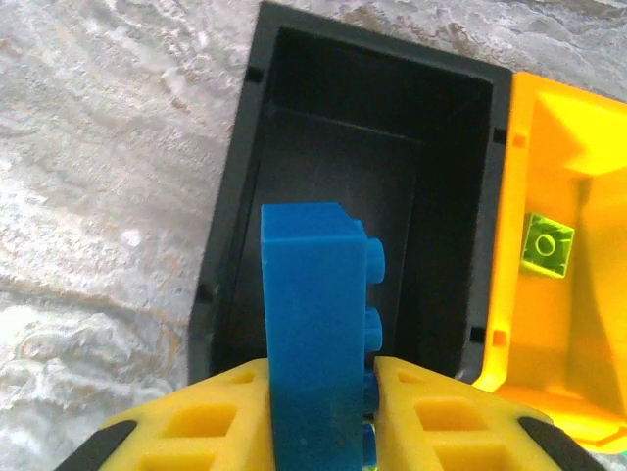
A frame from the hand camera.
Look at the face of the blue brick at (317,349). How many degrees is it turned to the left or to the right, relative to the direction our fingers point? 8 degrees right.
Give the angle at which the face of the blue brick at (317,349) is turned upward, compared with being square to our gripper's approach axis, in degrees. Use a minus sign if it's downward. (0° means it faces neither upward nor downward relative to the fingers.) 8
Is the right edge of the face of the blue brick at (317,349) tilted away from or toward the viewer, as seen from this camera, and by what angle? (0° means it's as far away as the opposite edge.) 8 degrees away.
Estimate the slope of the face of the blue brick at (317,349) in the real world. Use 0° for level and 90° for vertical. 24 degrees.
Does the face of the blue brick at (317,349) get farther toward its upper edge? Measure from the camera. No.
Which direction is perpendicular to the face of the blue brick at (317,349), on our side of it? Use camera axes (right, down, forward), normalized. (0.11, 0.29, -0.95)
